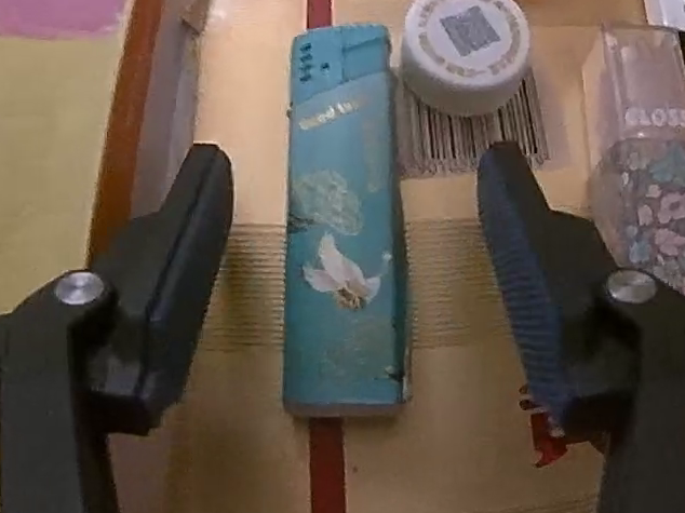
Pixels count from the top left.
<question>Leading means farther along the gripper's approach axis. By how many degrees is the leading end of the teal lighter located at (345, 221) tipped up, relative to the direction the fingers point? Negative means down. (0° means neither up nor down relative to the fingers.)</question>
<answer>37</answer>
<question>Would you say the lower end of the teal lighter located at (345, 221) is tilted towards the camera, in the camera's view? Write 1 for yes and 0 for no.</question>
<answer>1</answer>
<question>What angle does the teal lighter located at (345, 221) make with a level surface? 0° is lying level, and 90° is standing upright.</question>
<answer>5 degrees</answer>
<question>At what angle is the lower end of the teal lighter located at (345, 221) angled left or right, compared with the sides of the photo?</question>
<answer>1 degree right</answer>
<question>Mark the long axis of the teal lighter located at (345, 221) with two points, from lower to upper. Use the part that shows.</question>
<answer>(349, 416) and (343, 24)</answer>
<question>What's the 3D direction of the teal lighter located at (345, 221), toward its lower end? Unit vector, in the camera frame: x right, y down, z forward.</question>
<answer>x=0.01, y=0.97, z=-0.25</answer>
